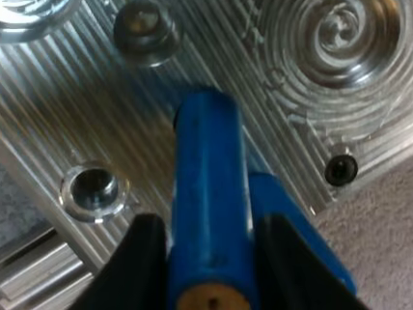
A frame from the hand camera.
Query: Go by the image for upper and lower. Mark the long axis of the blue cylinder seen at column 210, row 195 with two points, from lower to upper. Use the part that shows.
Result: column 211, row 308 and column 209, row 91
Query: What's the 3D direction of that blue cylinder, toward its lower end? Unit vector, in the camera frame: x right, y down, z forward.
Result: [0.00, 0.49, -0.87]
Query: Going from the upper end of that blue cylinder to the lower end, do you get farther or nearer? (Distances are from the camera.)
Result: Nearer.
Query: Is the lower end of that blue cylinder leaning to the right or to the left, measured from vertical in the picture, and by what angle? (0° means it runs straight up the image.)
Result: 0 degrees.
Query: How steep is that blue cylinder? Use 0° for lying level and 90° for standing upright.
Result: 77 degrees.
